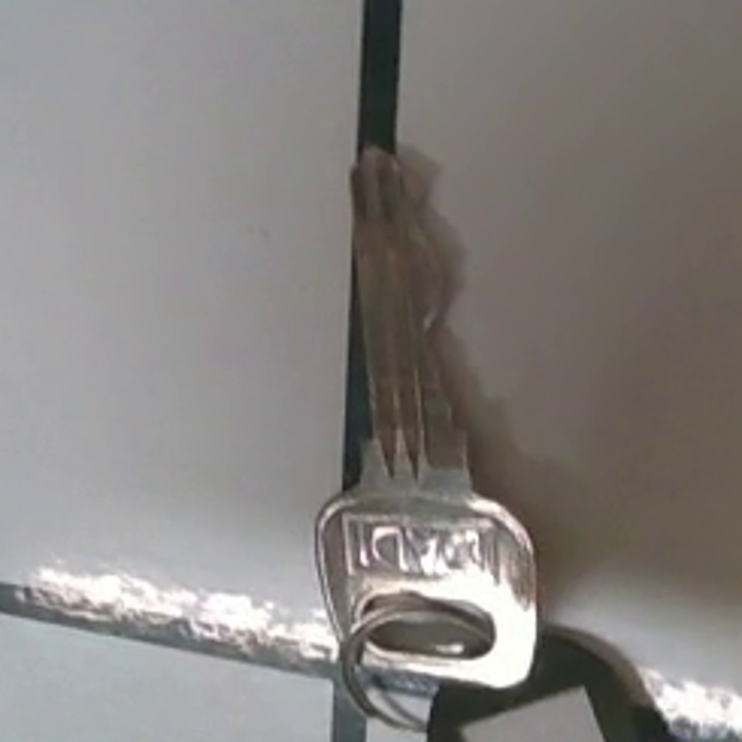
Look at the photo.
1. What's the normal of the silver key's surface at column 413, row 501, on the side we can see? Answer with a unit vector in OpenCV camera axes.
[-0.32, 0.22, -0.92]
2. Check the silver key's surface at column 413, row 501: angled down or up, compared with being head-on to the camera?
down
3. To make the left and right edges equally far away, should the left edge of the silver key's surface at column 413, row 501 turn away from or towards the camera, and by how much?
turn it 18 degrees towards the camera
